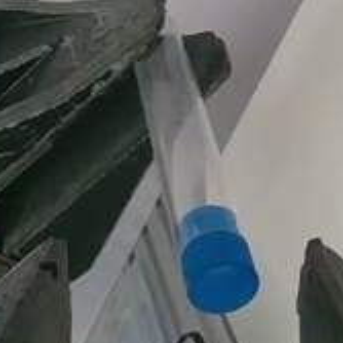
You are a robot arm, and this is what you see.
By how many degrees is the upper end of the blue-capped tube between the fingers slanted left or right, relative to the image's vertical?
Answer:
Left by 15°
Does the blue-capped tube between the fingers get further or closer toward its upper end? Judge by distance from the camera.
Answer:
Further
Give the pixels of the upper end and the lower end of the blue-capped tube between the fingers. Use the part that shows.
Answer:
(153, 35) and (229, 312)
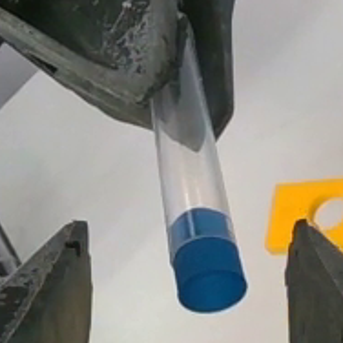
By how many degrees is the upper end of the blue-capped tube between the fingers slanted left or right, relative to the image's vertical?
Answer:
Left by 8°
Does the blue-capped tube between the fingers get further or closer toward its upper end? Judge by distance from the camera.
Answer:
Further
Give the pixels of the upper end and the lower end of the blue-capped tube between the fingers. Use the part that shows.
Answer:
(171, 34) and (211, 312)
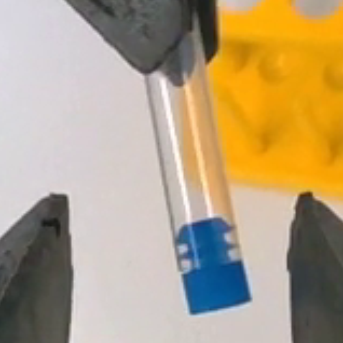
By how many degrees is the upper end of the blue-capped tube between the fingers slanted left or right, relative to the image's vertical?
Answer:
Left by 11°
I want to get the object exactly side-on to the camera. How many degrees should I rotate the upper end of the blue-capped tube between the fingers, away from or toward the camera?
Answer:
Turn it toward the camera by 6°
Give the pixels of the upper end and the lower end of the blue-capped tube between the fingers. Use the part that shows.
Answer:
(168, 35) and (219, 310)
